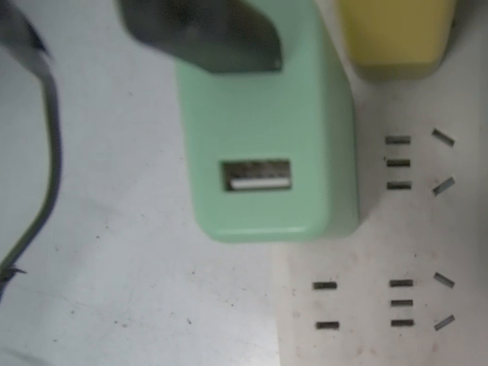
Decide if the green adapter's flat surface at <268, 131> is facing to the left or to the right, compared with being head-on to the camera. Left
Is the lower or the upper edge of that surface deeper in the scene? Upper
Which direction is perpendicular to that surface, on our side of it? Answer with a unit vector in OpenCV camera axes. x=-0.37, y=-0.11, z=-0.92
